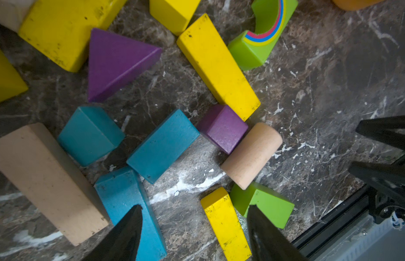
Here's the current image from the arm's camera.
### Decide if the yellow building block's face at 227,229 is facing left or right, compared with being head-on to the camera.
right

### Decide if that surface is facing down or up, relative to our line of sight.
down

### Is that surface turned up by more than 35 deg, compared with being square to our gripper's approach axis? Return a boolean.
false

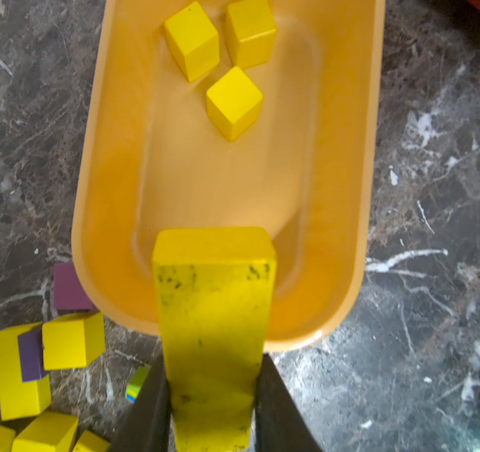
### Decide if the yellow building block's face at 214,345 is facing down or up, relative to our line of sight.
down

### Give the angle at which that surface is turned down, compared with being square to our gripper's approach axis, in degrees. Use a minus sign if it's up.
2

